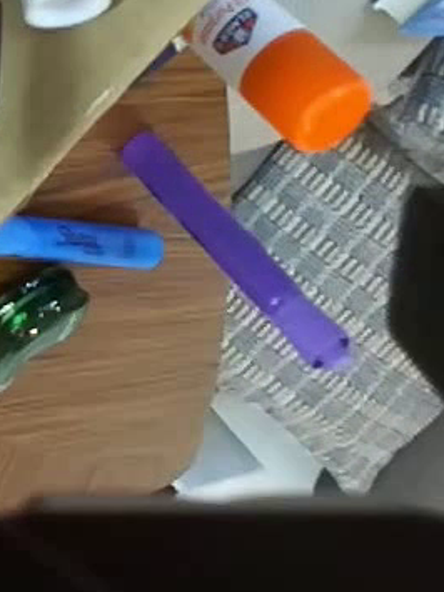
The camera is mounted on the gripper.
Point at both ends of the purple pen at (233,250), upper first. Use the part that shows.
(129,140) and (343,368)
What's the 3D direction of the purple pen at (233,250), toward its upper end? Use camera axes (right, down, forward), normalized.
[-0.61, -0.70, 0.38]
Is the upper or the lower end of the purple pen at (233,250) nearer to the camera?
lower
